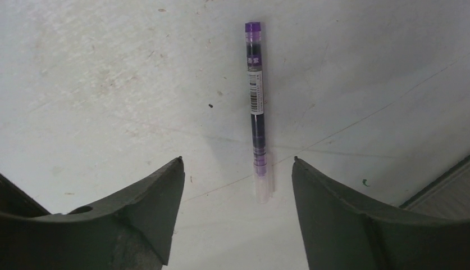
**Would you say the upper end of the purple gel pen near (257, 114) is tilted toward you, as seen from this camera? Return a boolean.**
true

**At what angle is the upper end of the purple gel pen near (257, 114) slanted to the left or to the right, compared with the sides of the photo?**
left by 4°

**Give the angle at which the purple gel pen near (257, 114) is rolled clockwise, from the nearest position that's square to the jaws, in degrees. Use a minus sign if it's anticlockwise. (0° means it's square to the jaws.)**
-6

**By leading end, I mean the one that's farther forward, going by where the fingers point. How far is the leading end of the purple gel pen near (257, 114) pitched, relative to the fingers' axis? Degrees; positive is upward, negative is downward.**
68

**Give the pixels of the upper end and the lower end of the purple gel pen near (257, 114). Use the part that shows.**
(251, 22) and (263, 202)

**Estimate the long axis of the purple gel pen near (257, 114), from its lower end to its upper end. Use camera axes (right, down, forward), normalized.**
x=-0.10, y=-0.87, z=-0.49

